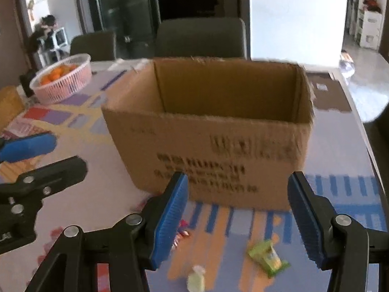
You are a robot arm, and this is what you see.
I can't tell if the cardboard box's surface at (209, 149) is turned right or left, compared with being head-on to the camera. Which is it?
Left
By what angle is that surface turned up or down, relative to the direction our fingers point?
Down by 22 deg
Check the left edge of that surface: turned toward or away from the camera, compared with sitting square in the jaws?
Away
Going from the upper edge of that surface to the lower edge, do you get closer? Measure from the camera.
No
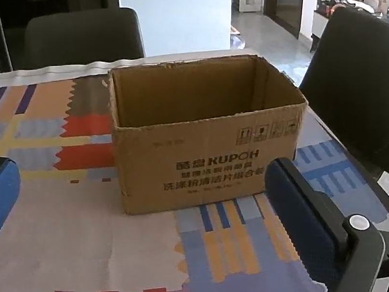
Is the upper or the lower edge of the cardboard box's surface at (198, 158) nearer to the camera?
Upper
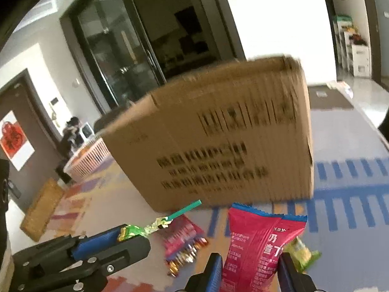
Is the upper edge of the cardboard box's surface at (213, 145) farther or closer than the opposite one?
Closer
